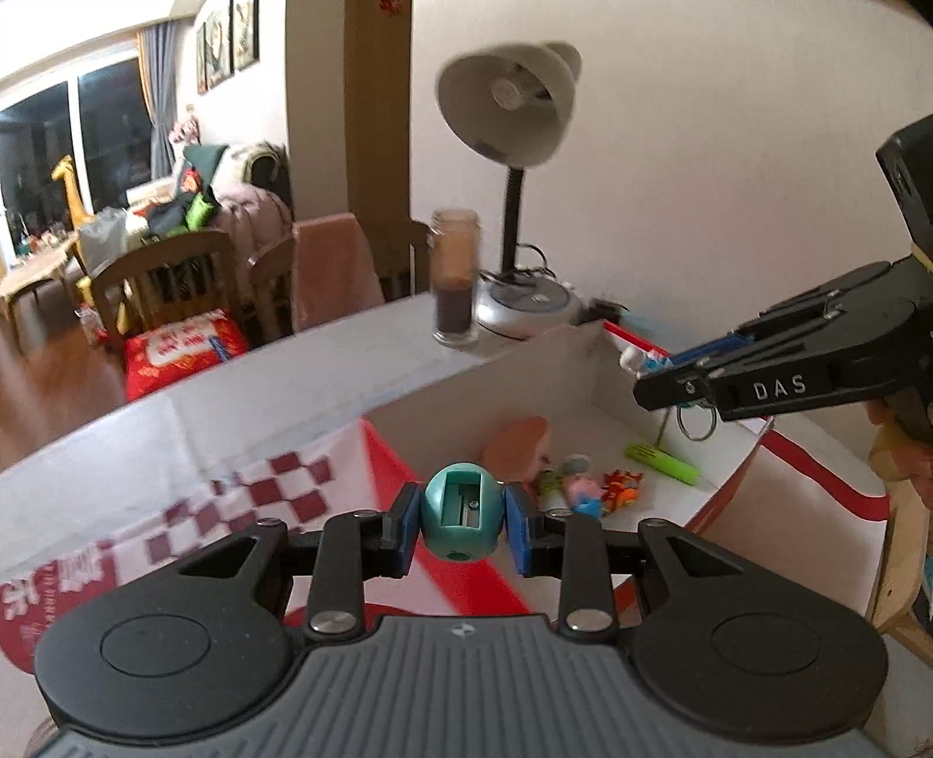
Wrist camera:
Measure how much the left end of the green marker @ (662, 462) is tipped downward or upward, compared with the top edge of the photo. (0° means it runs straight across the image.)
25 deg up
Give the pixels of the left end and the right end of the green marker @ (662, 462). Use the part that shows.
(626, 445) and (698, 479)
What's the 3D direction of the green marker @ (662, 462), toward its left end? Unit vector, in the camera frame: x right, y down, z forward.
x=-0.80, y=-0.37, z=0.48
